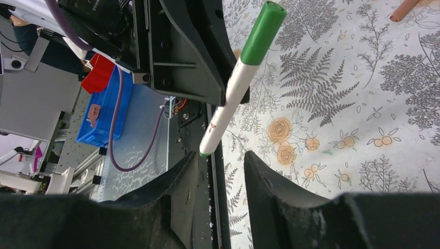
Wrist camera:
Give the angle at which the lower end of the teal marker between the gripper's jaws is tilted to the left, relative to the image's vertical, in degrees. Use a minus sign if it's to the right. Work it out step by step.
Ends: lower (203, 157); upper (277, 4)
Result: 26
